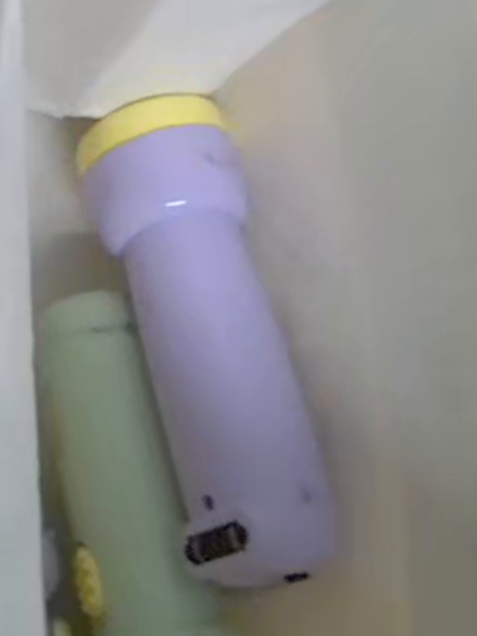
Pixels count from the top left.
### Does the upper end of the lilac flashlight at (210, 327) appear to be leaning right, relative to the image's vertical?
no

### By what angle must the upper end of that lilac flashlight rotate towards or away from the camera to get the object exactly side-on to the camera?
turn it 6 degrees towards the camera

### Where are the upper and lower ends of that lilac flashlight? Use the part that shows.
(144, 99) and (283, 583)

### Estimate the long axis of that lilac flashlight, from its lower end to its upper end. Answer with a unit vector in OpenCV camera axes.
(-0.27, -0.96, 0.11)

